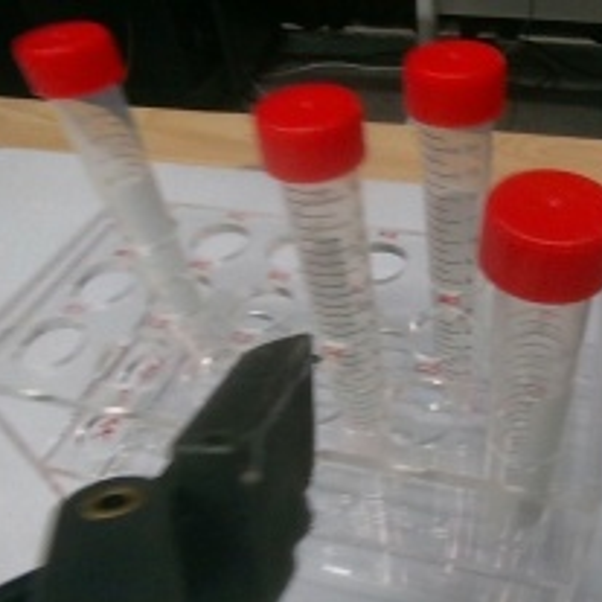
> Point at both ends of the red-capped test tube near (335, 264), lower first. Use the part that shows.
(367, 430) and (300, 86)
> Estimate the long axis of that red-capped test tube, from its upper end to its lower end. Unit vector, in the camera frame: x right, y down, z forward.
x=0.18, y=0.72, z=0.67
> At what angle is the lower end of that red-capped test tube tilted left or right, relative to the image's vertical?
Right by 11°.
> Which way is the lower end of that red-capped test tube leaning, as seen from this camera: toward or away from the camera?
Away from the camera.
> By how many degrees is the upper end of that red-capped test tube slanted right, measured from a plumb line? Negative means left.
-1
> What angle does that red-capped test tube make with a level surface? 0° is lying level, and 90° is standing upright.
89°.
